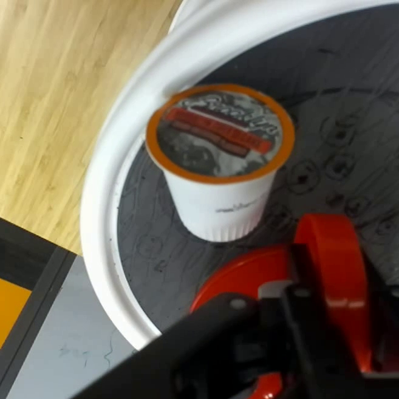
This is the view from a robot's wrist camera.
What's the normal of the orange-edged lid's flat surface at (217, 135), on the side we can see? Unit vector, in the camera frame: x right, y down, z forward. [-0.08, -0.61, -0.79]
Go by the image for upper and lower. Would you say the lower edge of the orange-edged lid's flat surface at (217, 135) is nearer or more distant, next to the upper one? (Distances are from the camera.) nearer
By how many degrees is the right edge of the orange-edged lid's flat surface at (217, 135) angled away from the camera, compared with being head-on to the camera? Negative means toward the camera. -4
